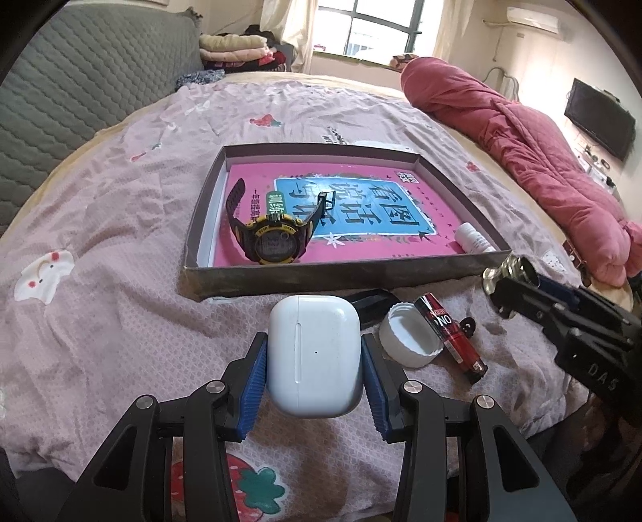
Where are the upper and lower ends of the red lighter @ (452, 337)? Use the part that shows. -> (421, 296) and (481, 378)
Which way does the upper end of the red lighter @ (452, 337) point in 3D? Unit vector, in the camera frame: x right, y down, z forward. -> (-0.48, -0.70, 0.54)
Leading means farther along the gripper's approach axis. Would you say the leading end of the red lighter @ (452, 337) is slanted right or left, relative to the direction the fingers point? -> left
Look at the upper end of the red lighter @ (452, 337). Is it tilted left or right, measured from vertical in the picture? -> left
